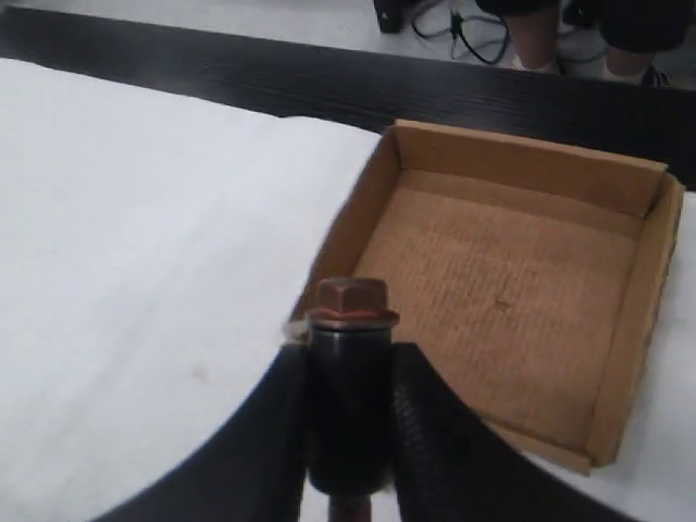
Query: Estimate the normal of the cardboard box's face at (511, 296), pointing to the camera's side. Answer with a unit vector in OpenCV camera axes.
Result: (-0.26, -0.42, -0.87)
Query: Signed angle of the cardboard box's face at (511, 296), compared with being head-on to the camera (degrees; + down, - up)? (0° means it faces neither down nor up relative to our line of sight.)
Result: -21
